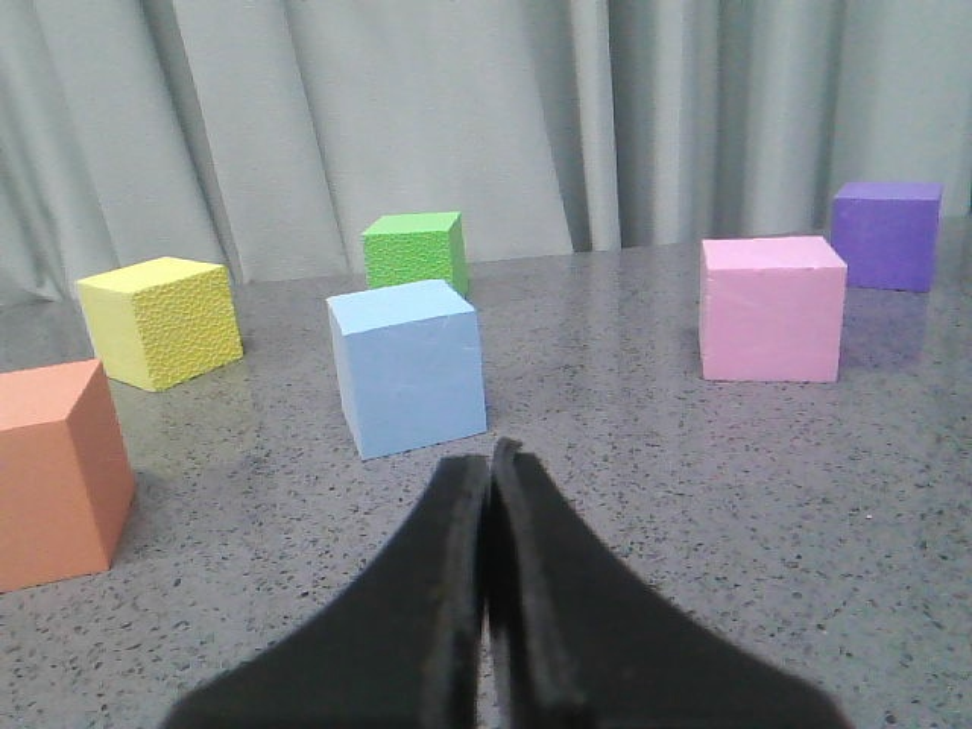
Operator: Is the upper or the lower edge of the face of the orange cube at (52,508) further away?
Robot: lower
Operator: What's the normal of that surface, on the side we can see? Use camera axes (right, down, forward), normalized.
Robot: [0.29, 0.35, -0.89]
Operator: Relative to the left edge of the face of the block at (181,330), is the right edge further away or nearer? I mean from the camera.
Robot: further away
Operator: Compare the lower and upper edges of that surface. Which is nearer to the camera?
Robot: upper
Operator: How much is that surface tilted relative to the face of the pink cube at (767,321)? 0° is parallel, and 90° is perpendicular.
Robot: 66°
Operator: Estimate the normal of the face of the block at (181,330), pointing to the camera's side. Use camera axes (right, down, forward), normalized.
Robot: [0.79, 0.17, -0.58]
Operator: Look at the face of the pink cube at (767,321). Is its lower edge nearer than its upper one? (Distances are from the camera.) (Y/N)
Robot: N
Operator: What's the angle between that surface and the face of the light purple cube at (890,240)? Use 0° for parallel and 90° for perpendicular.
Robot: 18°
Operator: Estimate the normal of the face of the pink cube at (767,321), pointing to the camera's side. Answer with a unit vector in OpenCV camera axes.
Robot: [-0.23, 0.39, -0.89]
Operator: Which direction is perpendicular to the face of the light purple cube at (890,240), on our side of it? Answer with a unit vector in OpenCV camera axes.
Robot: [-0.53, 0.36, -0.77]
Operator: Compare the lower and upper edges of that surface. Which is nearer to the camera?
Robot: upper
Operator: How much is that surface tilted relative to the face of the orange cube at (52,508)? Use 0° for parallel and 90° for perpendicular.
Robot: 48°
